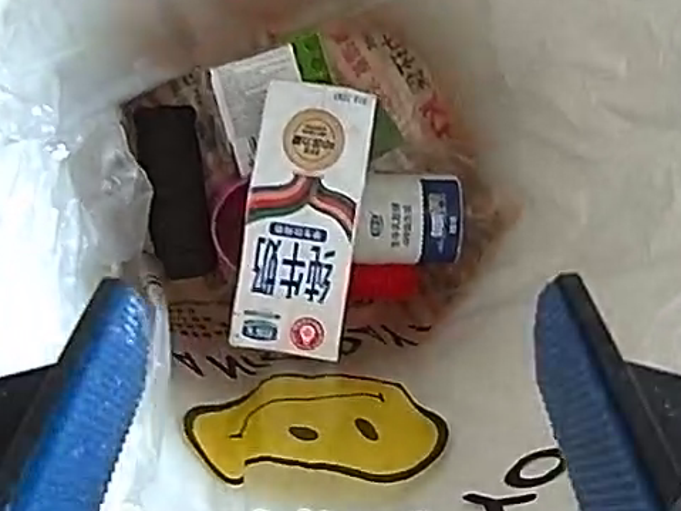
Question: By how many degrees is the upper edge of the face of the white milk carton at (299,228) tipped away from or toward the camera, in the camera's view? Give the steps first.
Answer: Normal (right, down, forward): (0.16, 0.08, -0.98)
Result: toward by 3°

